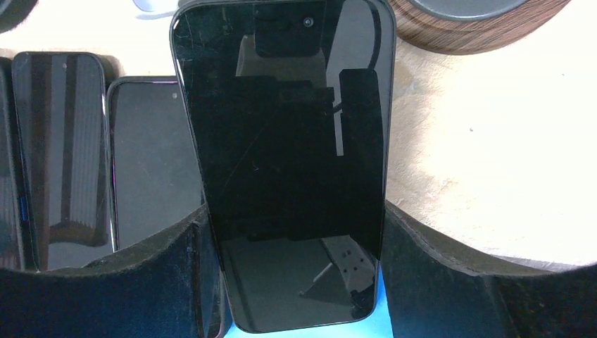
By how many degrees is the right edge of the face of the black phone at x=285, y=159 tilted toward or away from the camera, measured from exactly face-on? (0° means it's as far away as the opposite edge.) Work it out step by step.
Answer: Normal (right, down, forward): (0.06, 0.41, -0.91)
Result: 1° away from the camera
